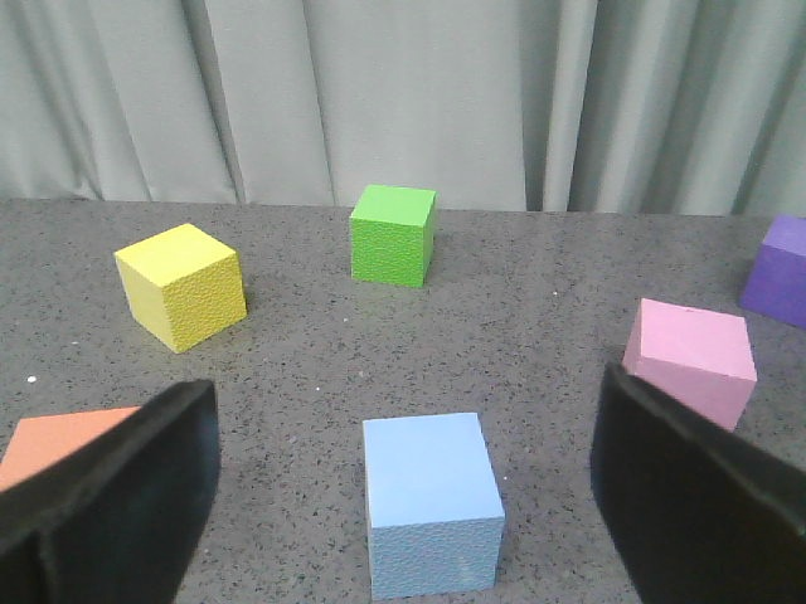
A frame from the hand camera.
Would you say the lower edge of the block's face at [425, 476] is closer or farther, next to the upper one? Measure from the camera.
closer
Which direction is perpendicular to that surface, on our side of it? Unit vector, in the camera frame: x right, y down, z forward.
x=0.02, y=-0.80, z=-0.60
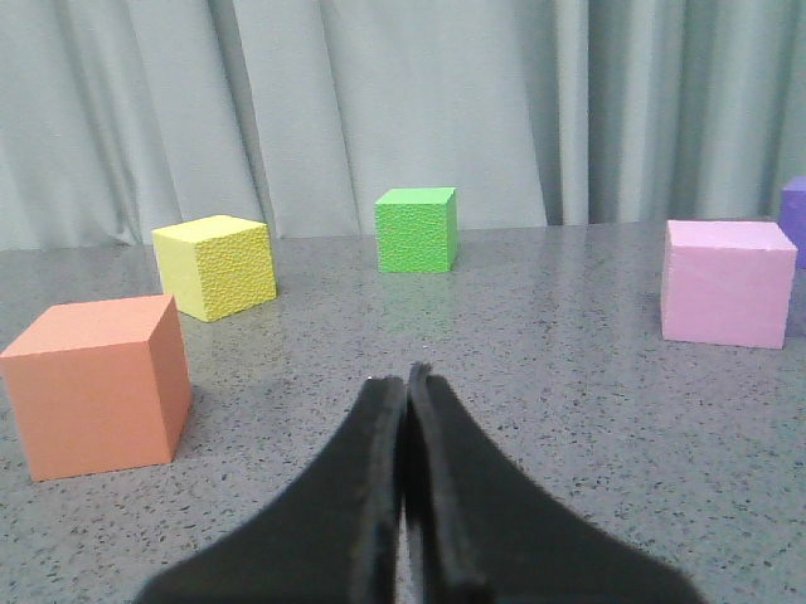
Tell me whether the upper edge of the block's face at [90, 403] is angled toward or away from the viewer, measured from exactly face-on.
toward
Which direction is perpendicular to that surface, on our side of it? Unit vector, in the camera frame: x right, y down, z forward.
x=0.20, y=0.36, z=-0.91
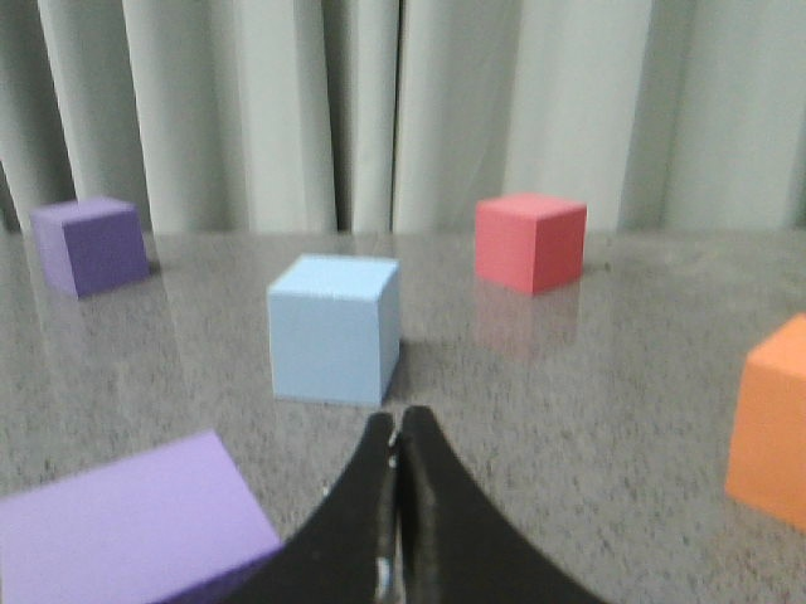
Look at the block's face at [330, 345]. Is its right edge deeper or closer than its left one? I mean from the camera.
closer
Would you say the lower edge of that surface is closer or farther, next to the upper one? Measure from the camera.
farther
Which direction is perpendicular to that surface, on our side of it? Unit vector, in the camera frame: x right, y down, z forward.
x=-0.16, y=0.36, z=-0.92
